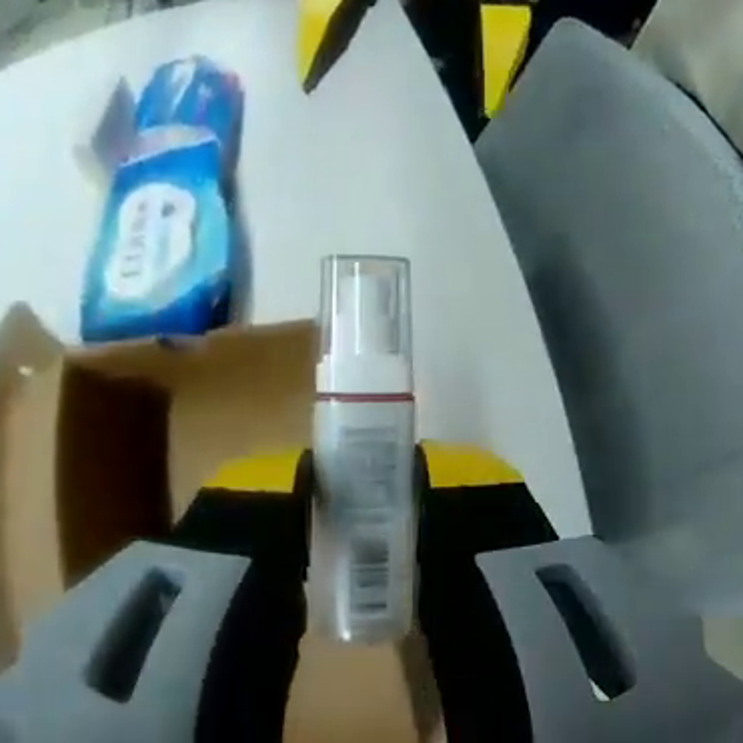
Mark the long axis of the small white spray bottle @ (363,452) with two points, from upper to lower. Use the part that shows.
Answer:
(365,257) and (361,642)
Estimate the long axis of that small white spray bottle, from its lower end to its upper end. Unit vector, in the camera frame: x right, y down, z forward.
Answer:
[0.00, -0.98, 0.18]
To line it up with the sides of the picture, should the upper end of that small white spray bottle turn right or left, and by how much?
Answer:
0 deg.
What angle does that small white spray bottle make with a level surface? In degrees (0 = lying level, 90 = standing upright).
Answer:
8 deg.
